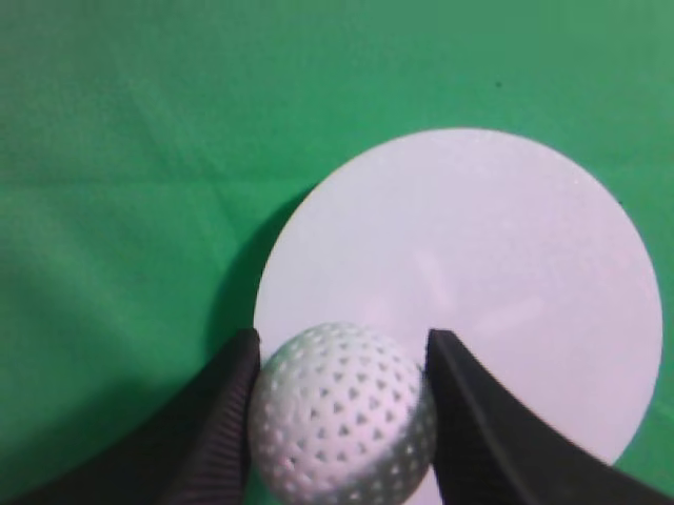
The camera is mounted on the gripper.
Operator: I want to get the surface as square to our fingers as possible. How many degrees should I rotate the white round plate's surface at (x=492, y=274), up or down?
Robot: Turn it 18 deg down.
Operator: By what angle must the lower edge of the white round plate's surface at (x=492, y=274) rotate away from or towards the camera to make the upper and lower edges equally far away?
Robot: Turn it 7 deg towards the camera.
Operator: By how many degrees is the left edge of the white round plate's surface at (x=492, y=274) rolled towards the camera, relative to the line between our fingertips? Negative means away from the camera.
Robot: -2
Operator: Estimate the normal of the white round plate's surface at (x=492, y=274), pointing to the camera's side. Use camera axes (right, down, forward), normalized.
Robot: [-0.05, 0.08, -1.00]
